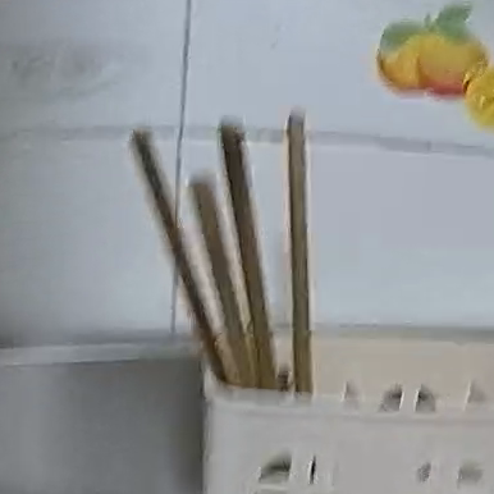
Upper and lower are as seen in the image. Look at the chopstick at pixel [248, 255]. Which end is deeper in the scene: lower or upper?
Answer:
lower
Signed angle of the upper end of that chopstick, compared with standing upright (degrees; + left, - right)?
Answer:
11
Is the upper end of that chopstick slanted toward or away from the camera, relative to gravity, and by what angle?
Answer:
9 degrees toward
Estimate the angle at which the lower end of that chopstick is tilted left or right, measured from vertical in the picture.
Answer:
8 degrees right
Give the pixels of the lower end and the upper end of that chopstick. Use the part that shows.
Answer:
[267, 390] and [230, 121]
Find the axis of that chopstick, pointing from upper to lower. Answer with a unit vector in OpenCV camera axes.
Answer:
[0.12, 0.90, 0.42]
